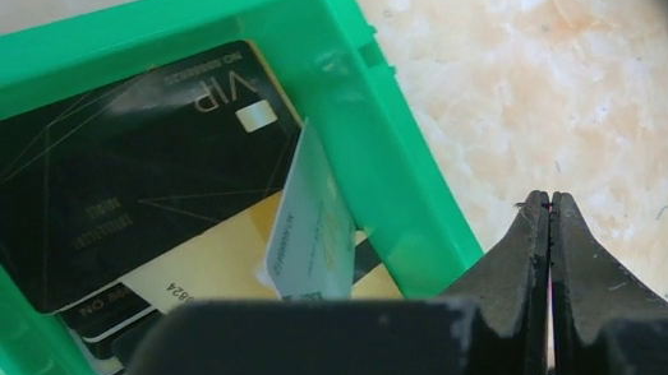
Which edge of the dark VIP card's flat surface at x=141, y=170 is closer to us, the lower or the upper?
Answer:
lower
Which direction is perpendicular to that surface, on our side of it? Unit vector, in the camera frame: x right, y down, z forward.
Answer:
x=0.32, y=-0.12, z=-0.94
